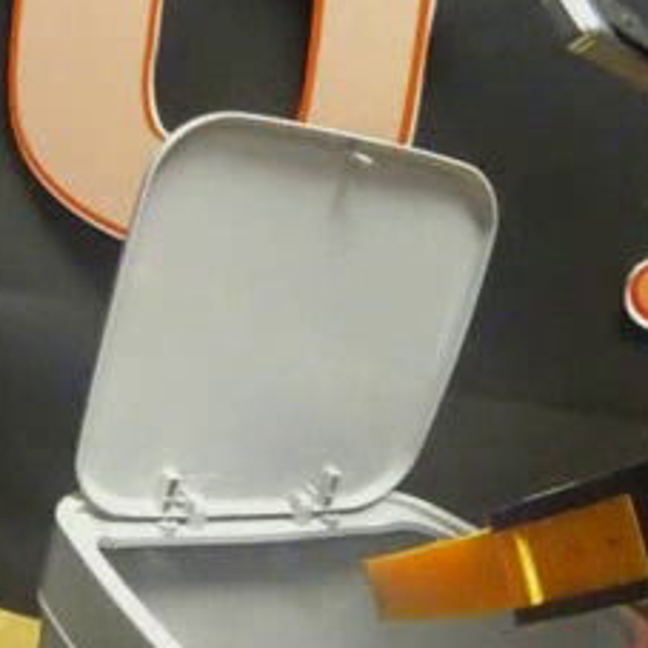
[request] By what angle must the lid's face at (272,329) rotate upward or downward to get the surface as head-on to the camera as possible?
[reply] Turn it 23° upward.
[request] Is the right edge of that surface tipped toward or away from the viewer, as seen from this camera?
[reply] Away from the viewer.
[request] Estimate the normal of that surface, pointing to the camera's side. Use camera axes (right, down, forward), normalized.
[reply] [0.56, 0.33, -0.76]
